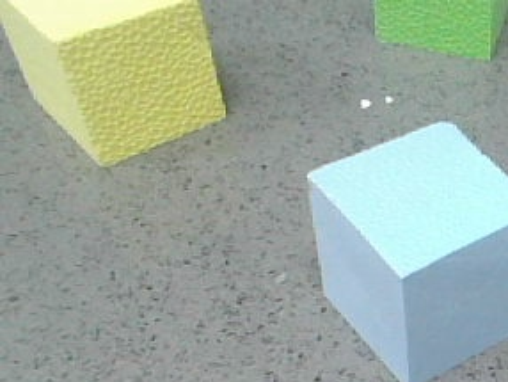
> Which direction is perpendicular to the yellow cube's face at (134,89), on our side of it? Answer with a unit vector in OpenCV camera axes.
(0.52, 0.50, -0.69)
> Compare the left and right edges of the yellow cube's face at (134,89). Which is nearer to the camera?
The left edge
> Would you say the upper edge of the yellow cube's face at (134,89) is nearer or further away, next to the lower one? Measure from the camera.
Nearer
